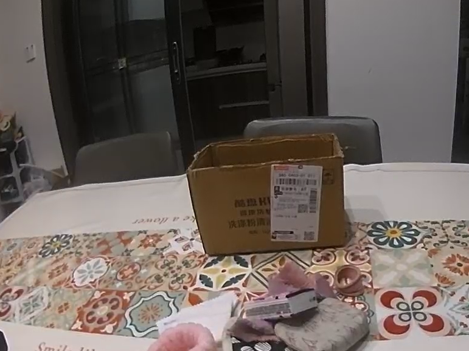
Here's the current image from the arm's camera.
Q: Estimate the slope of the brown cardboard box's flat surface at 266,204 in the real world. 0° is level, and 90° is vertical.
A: 90°.
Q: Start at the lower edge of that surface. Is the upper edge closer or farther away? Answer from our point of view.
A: Closer.
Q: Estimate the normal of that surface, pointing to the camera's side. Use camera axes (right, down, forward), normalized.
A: (-0.17, 0.36, -0.92)
